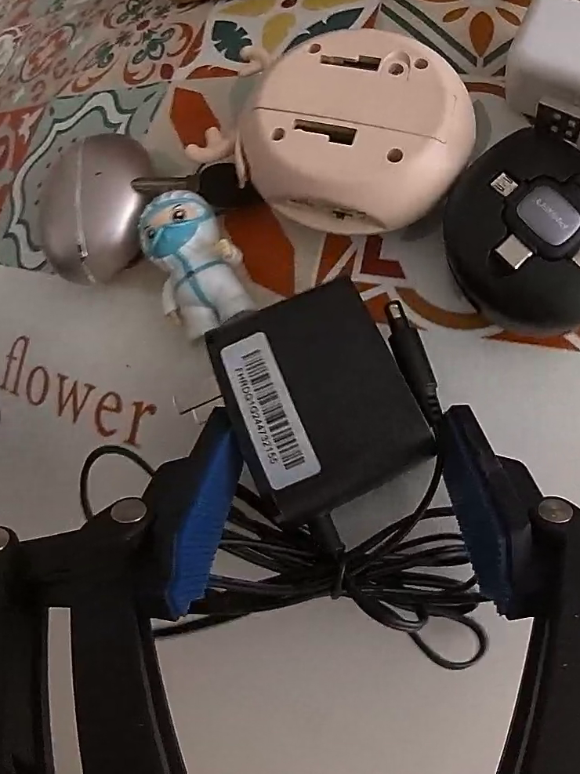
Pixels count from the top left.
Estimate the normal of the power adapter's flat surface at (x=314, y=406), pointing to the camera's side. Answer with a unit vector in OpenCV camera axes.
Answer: [-0.16, -0.23, -0.96]
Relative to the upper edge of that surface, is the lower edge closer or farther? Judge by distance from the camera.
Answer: closer
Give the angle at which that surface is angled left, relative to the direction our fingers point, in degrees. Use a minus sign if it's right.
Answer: 5
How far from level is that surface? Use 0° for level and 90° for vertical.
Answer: 12 deg
